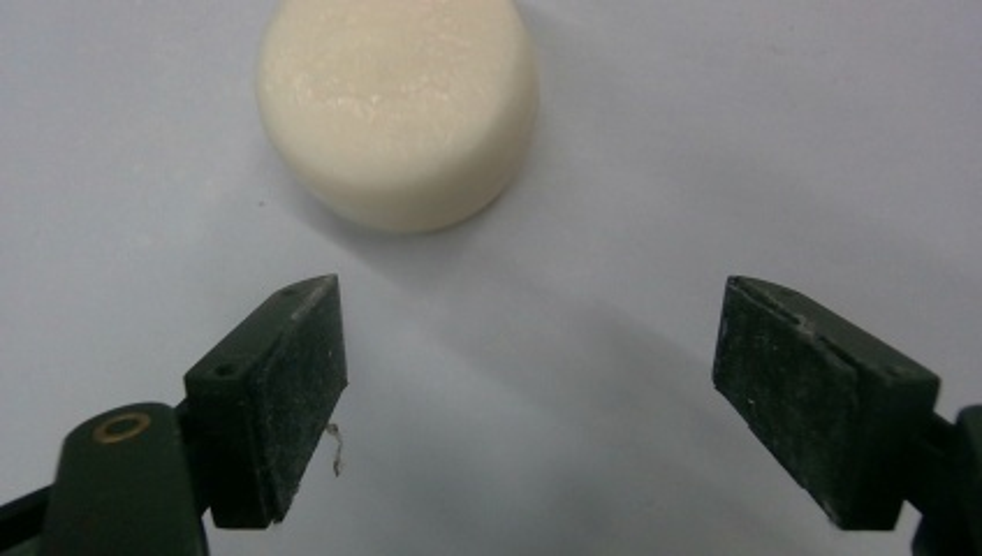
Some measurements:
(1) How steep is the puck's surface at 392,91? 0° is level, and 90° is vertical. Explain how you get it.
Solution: Normal (right, down, forward): (-0.06, -0.14, -0.99)
Up: (-0.08, -0.16, -0.98)
Result: 1 degree
